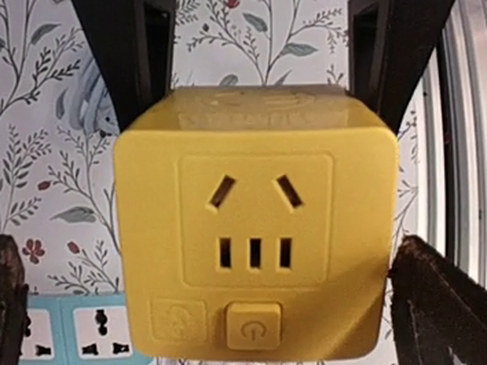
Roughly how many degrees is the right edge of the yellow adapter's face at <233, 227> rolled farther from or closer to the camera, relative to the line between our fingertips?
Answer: Closer by 7 deg.
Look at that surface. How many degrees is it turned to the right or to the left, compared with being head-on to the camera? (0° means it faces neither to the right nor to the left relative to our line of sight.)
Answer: Left by 5 deg.
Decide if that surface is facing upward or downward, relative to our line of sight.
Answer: Down.
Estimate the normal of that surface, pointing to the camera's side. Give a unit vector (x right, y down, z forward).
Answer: (-0.05, 0.33, -0.94)
